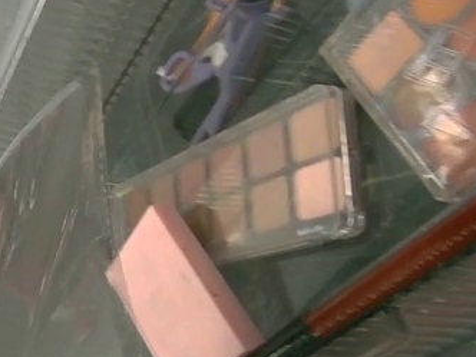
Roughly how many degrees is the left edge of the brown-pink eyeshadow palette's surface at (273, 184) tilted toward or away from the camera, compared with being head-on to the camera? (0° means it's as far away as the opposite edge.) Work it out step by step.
Normal (right, down, forward): (-0.72, -0.12, -0.68)
Result: 44° away
